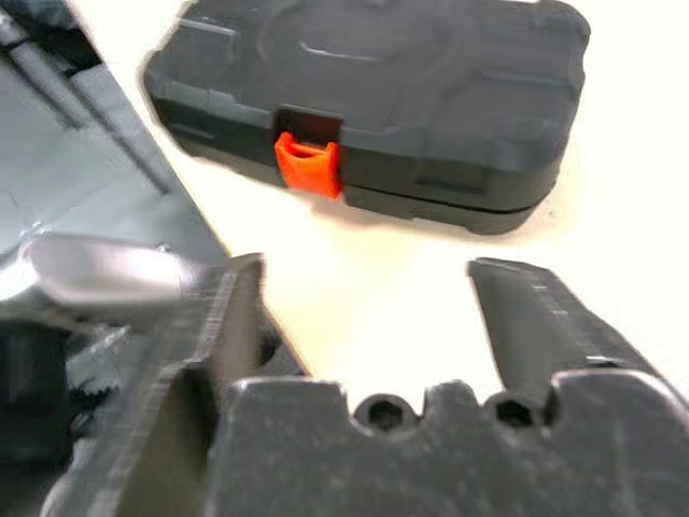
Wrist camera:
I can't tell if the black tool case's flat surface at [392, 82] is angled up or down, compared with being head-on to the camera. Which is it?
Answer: up
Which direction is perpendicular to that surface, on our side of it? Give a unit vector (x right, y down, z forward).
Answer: (-0.10, -0.44, -0.89)
